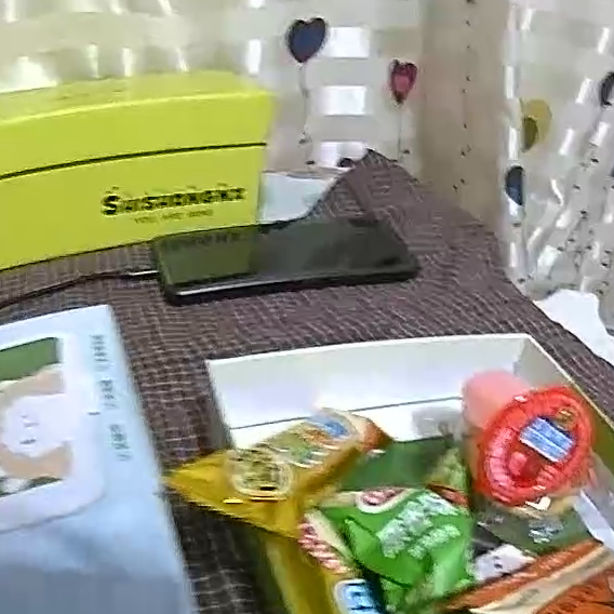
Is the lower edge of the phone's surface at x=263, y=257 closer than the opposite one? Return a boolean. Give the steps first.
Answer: Normal (right, down, forward): (0.11, -0.85, -0.52)
Result: true
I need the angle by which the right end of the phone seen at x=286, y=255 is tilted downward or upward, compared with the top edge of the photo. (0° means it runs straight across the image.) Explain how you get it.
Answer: Ends: right x=418, y=244; left x=155, y=274
Result: 6 degrees up
